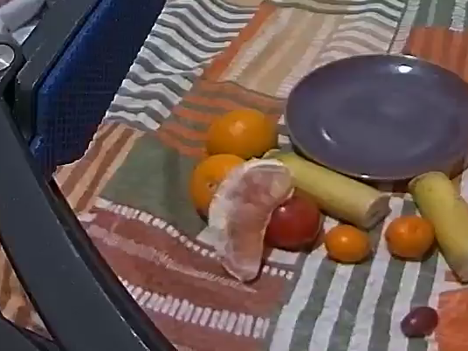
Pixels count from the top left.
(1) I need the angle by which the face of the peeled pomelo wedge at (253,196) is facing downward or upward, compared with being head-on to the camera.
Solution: Down by 5°.
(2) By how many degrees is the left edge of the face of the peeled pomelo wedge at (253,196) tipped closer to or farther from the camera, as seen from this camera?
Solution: Farther by 5°.
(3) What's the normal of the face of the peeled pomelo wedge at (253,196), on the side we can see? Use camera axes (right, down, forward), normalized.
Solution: [-0.11, 0.05, -0.99]
